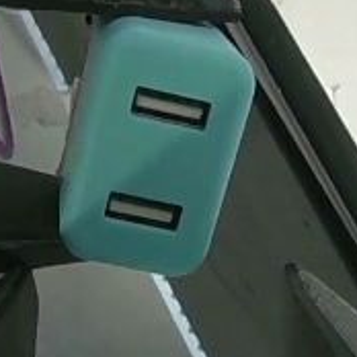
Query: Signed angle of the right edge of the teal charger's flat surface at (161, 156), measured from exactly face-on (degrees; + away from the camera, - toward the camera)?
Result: 4
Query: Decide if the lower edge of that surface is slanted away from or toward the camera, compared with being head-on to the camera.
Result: Away
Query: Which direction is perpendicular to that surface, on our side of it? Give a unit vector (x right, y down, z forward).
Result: x=0.08, y=0.31, z=-0.95
